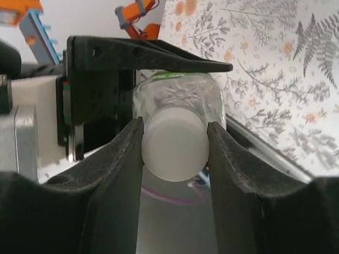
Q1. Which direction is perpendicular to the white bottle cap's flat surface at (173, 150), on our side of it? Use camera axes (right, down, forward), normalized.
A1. [0.00, 0.26, -0.97]

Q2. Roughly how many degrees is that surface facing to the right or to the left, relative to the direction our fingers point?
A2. 3 degrees to the right

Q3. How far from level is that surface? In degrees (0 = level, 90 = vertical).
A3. 60 degrees

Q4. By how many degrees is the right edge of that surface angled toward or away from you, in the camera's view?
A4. 1 degree away from me

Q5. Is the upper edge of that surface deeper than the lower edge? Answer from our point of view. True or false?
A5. False

